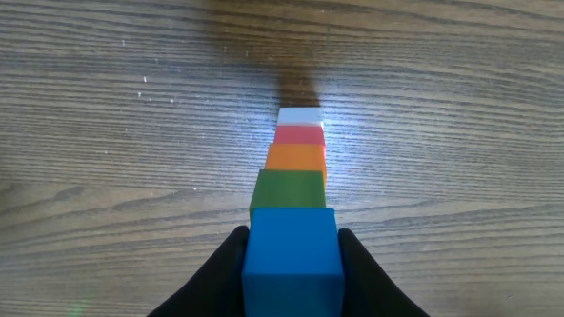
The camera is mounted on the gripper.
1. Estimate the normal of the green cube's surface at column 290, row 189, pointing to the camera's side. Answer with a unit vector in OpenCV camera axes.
[-0.03, -0.80, -0.60]
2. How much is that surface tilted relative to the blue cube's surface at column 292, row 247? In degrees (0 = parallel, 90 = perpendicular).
4°
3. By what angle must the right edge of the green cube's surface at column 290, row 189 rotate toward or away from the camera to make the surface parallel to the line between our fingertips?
turn it 2° away from the camera
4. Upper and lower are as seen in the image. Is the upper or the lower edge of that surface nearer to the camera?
lower
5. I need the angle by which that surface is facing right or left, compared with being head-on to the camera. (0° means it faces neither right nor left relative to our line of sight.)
2° left
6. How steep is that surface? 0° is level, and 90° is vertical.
80°
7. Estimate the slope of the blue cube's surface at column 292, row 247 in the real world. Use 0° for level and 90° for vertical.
83°
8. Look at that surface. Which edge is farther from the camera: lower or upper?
upper
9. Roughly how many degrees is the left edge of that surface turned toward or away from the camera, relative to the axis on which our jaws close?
0°
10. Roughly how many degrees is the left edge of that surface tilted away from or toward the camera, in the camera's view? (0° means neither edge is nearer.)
2° toward
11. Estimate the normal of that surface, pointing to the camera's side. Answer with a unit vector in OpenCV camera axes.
[0.01, -0.84, -0.55]
